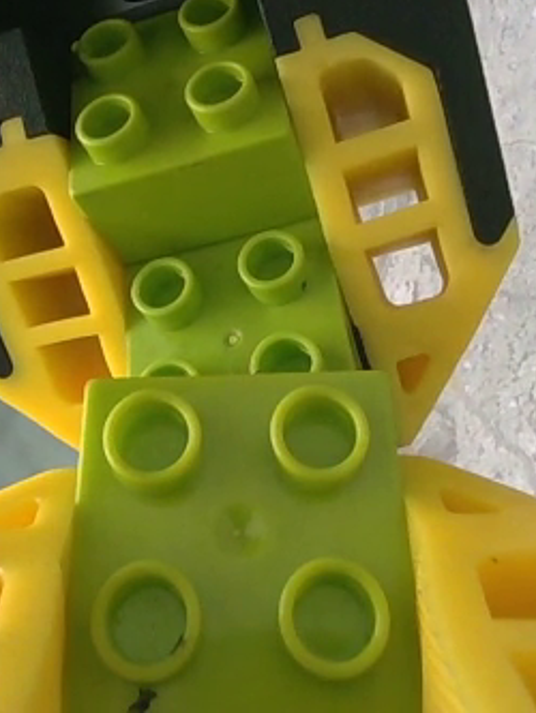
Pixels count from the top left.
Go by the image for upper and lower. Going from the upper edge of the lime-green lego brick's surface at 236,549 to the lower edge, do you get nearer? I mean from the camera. yes
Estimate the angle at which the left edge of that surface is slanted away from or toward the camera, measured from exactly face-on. 4° away
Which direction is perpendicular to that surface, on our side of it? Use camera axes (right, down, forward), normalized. x=-0.04, y=-0.42, z=-0.91
